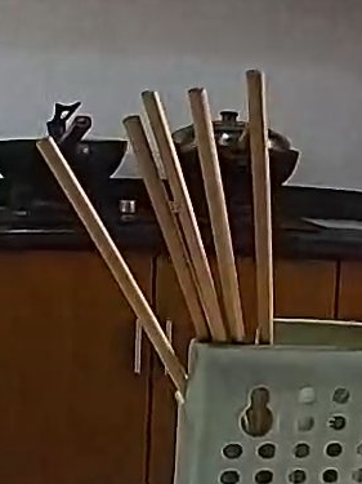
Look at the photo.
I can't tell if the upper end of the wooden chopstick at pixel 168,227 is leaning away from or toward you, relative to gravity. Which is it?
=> toward me
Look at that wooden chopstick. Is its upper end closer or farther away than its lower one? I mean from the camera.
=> closer
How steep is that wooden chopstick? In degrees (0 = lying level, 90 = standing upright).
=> 63 degrees
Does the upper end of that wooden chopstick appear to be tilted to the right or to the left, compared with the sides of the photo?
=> to the left
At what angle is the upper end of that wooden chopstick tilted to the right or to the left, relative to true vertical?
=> to the left by 20 degrees
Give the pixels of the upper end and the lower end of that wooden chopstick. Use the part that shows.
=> 131,115 and 204,339
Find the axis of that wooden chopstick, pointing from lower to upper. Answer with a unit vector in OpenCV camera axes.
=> x=-0.27, y=-0.88, z=-0.40
